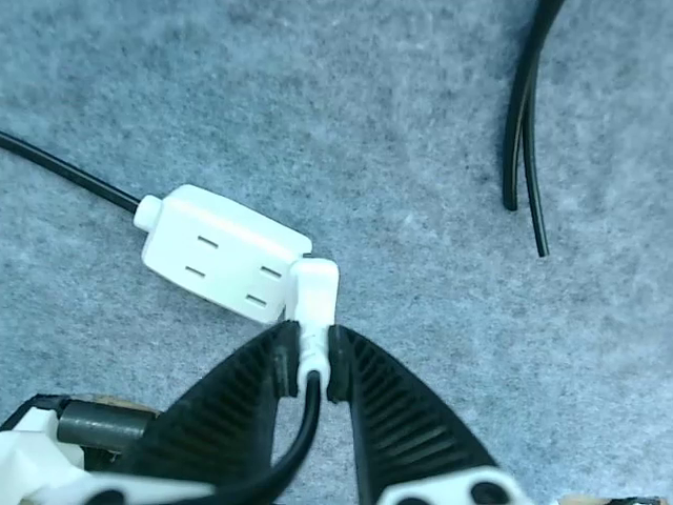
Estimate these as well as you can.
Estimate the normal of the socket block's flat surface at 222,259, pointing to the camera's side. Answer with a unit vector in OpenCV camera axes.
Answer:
x=0.00, y=0.38, z=-0.92
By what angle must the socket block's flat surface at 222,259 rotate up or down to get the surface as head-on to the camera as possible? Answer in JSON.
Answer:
{"turn": "up", "degrees": 24}
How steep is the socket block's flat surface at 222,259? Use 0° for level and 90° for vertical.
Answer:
3°
